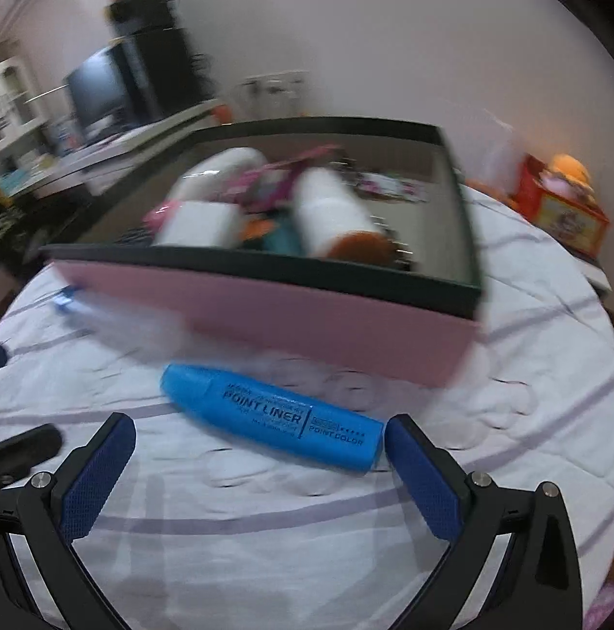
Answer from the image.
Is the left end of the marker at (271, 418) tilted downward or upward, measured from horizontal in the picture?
Upward
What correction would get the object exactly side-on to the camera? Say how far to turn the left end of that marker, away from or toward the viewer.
Turn it 19° toward the viewer
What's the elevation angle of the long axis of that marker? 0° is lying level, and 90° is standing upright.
1°
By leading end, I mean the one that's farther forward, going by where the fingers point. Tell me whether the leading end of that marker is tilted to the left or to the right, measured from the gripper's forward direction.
To the left
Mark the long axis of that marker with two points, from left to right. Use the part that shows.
(162, 374) and (381, 453)
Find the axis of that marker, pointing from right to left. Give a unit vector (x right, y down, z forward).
(-0.94, -0.21, 0.26)
